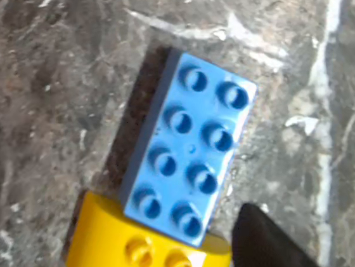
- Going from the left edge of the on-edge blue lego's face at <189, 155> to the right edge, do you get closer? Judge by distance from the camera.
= no
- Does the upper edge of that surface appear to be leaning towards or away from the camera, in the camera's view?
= towards
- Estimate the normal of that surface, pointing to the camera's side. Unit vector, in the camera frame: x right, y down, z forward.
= (0.19, 0.25, -0.95)
